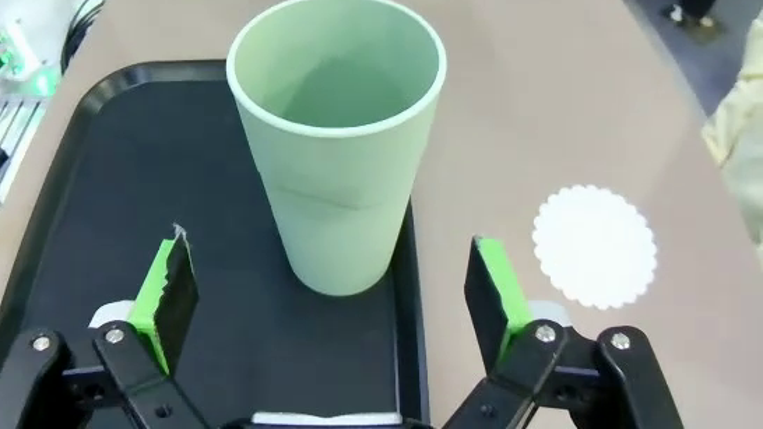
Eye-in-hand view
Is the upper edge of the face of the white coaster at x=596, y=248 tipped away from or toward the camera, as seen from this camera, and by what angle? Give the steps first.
Normal (right, down, forward): x=0.06, y=-0.53, z=-0.84
Result: 32 degrees away
